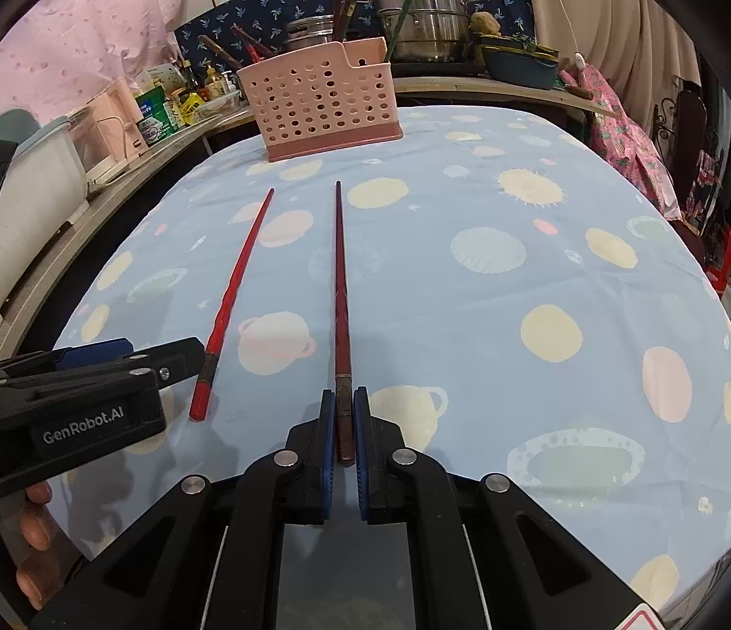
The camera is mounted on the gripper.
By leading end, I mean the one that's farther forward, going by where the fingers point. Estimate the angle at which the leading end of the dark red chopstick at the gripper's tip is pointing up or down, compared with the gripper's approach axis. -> Up by 36 degrees
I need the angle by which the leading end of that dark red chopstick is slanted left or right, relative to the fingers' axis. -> Left by 2 degrees
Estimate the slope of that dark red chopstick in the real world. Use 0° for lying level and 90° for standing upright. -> 1 degree
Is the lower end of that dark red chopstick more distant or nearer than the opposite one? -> Nearer
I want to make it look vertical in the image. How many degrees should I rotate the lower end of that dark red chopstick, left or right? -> Turn it left by 2 degrees
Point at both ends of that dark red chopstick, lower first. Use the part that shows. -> <345, 466> and <338, 181>
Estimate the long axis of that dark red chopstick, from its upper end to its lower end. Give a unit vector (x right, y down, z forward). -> [0.07, 0.75, -0.66]
